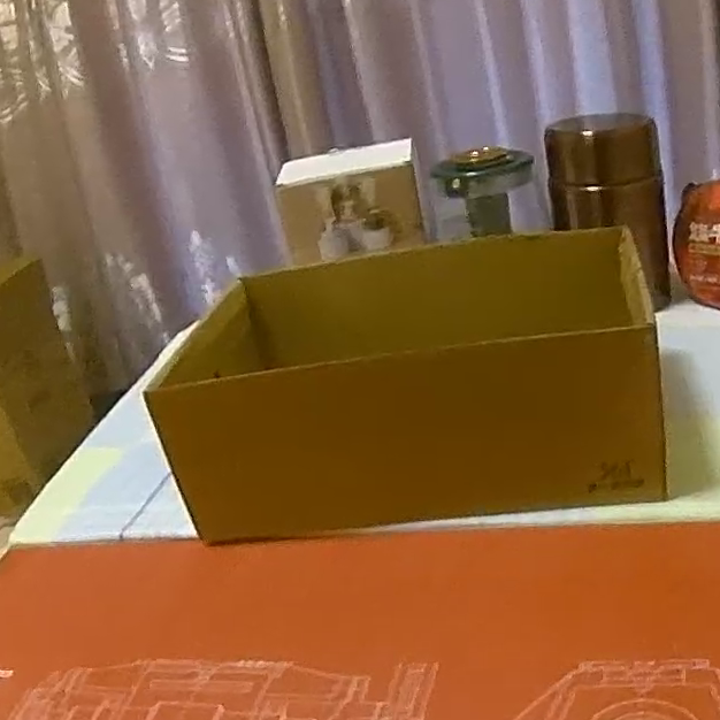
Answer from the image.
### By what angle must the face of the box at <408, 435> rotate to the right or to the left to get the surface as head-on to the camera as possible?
Turn it 8° right.

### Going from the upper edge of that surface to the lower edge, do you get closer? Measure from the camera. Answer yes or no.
No.

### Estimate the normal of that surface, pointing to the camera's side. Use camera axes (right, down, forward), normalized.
x=-0.17, y=0.45, z=-0.88

